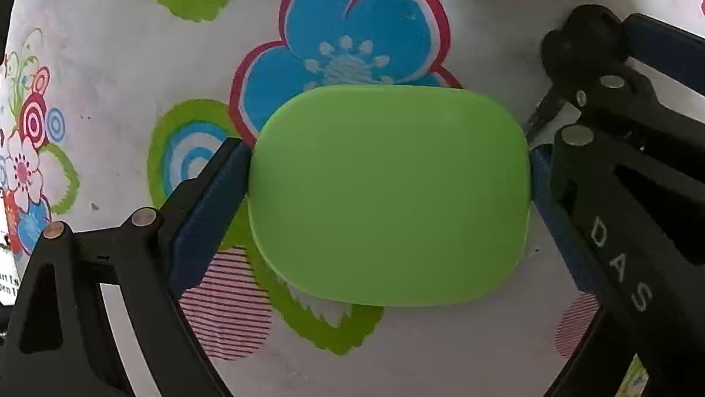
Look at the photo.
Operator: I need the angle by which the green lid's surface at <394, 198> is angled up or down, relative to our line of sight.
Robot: Down by 8 deg
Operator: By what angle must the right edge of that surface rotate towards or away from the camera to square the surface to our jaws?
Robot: Turn it away from the camera by 2 deg
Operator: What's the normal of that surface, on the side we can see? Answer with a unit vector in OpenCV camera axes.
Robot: [-0.11, 0.13, -0.99]
